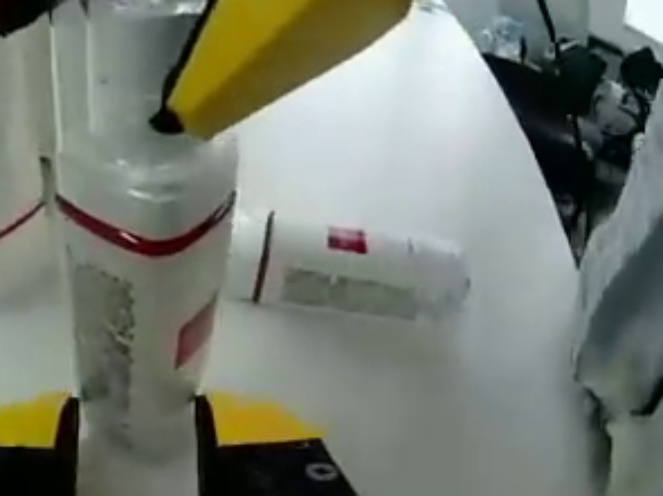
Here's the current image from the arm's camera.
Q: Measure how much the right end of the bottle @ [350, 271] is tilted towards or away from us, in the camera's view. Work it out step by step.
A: Ends: right [469, 286]; left [229, 253]
Axis, left to right (right, down, forward): x=0.97, y=0.15, z=0.18
Result: Away by 14°.
